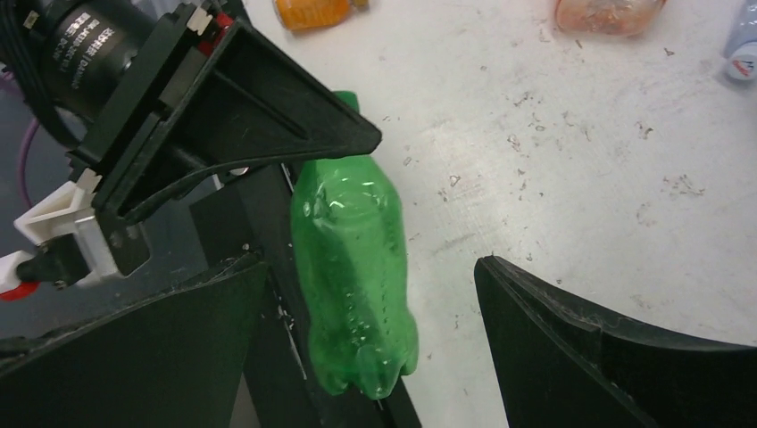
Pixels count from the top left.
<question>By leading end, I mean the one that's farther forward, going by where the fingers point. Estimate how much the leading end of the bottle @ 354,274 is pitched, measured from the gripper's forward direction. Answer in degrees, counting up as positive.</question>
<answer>47</answer>
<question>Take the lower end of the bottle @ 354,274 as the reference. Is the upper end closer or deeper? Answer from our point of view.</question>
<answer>closer</answer>
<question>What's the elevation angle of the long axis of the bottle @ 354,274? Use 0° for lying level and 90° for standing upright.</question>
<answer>19 deg</answer>
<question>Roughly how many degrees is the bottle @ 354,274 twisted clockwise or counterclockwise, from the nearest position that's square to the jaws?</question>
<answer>counterclockwise by 11 deg</answer>
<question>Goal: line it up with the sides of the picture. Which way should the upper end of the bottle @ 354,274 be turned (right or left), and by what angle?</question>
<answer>turn it right by 8 deg</answer>
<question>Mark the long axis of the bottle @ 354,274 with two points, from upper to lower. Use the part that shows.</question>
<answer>337,157 and 372,400</answer>
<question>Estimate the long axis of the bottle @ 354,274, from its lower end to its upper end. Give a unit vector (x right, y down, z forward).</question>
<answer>(-0.13, -0.98, -0.12)</answer>
